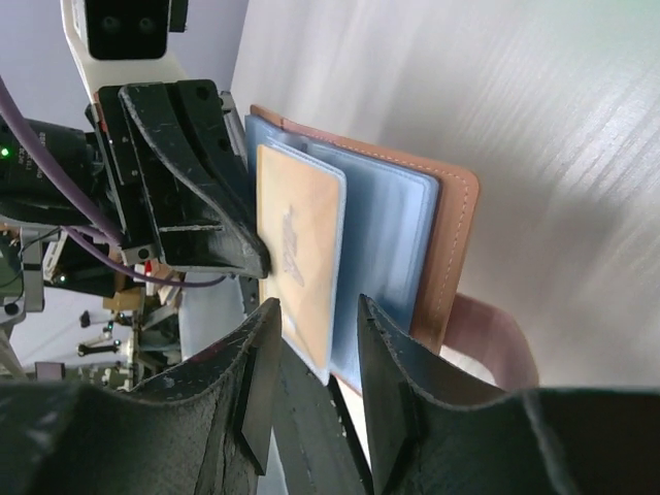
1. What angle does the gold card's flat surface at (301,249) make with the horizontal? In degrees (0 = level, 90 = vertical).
18 degrees
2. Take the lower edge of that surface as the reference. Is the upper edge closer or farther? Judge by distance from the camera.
closer
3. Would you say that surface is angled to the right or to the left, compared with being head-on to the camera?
left
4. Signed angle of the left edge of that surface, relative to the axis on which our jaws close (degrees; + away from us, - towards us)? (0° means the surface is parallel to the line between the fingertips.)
53
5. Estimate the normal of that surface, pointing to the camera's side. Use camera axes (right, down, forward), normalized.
[-0.79, 0.21, -0.57]
